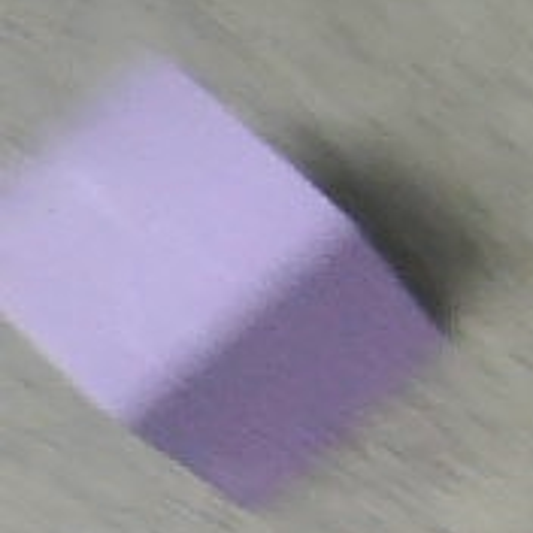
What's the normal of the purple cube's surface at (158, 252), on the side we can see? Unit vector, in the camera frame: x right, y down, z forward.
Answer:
(-0.37, -0.44, -0.82)
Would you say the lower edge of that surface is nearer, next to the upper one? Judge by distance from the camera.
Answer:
yes
